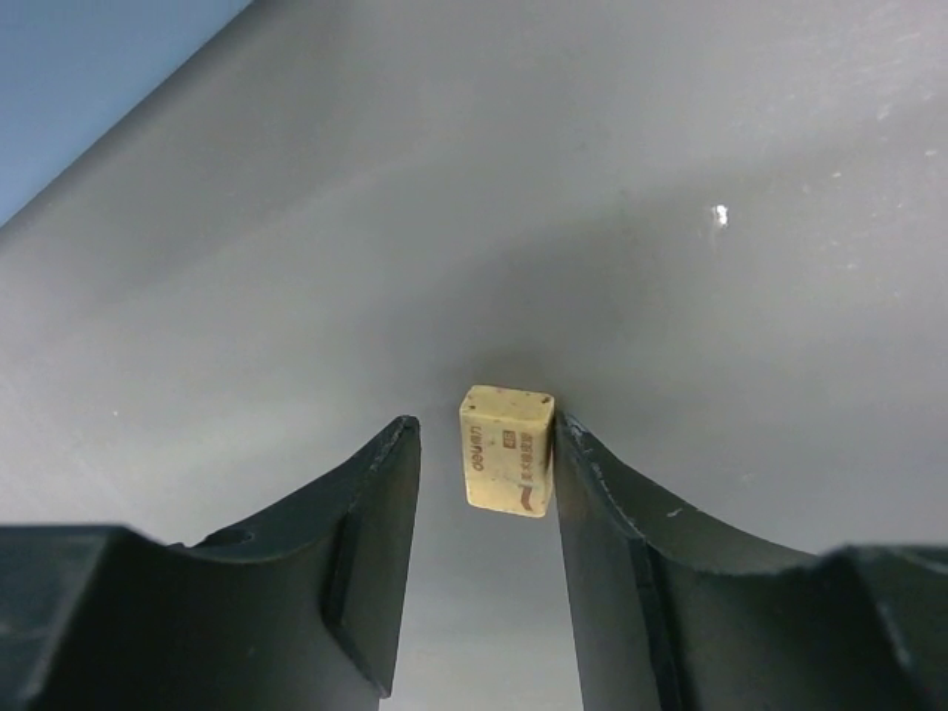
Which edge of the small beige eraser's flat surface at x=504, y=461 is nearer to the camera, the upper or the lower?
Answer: upper
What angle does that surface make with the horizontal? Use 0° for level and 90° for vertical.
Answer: 3°
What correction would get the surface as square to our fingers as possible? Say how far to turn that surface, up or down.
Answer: turn it 19° down
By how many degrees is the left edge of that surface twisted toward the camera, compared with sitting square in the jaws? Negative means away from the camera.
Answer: -15
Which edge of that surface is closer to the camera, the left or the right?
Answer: right
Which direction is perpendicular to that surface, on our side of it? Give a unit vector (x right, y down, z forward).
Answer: (-0.28, 0.49, -0.83)
